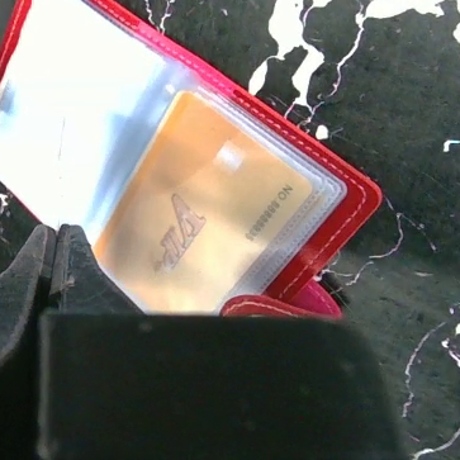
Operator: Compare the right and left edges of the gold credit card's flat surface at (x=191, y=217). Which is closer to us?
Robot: the right edge
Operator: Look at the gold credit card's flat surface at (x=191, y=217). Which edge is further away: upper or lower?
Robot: the lower edge
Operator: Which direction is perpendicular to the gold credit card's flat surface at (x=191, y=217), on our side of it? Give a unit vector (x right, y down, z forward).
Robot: [-0.40, 0.32, -0.86]
